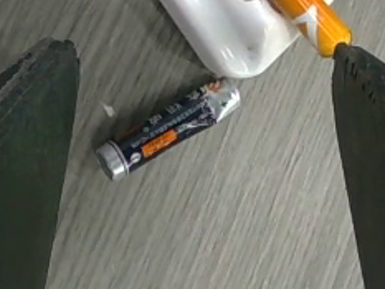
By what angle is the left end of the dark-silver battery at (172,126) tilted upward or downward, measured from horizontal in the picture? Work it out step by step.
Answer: Ends: left (102,167); right (239,87)
Result: 30 degrees downward
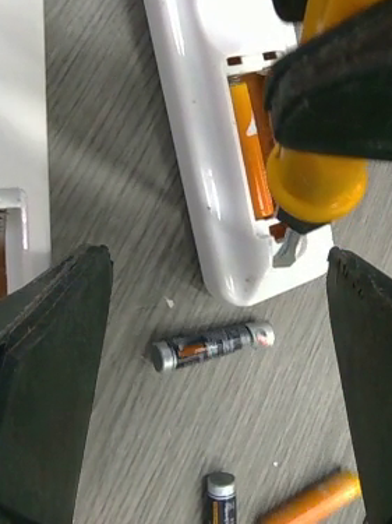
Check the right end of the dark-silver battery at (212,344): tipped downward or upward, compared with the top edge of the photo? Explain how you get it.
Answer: Ends: right (273,328); left (151,360)
Result: upward
